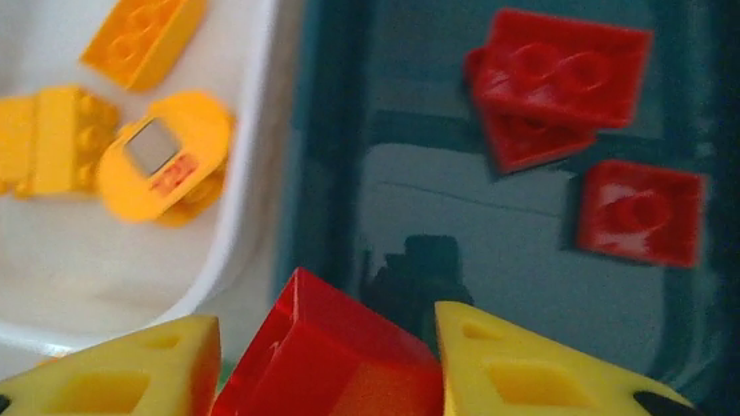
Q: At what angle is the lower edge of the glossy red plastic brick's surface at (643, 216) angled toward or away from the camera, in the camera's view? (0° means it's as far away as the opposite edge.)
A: toward by 4 degrees
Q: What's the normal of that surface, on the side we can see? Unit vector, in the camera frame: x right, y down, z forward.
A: (-0.18, -0.07, -0.98)
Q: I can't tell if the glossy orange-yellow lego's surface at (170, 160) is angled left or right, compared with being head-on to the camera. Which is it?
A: left
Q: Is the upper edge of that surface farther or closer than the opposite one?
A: farther
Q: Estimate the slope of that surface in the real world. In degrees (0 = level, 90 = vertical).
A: 0 degrees
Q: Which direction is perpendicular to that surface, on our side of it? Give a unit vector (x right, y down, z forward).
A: (-0.09, -0.08, -0.99)
